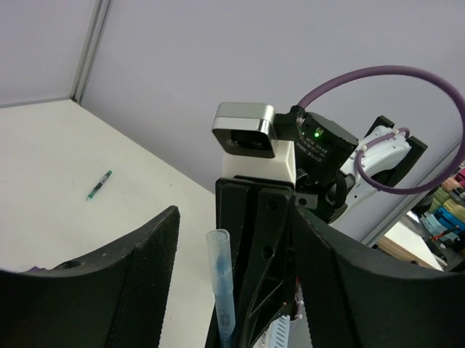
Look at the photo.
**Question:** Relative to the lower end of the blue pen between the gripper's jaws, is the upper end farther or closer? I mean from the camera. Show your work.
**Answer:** Ends: upper (219,229); lower (228,347)
Axis, lower to upper (right, down, forward): x=-0.04, y=-0.91, z=-0.41
Result: closer

